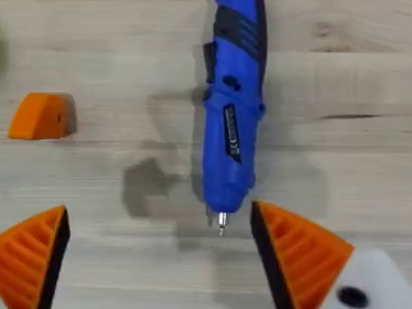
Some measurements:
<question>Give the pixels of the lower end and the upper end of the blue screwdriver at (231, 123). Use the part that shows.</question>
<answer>(221, 235) and (242, 0)</answer>
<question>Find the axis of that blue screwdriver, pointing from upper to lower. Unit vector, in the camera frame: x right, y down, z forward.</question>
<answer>(-0.08, 1.00, 0.02)</answer>
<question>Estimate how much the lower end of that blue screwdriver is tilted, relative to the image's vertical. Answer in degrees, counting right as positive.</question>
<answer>-5</answer>
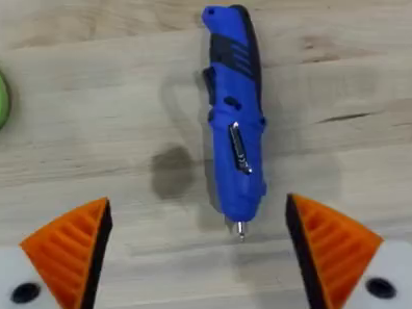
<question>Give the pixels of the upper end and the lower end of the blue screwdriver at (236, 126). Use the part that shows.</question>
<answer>(229, 4) and (243, 239)</answer>
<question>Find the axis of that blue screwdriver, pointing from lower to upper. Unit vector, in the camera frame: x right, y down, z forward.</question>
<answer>(-0.07, -1.00, -0.02)</answer>
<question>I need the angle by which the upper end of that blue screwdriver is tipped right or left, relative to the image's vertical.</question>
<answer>Left by 3°</answer>
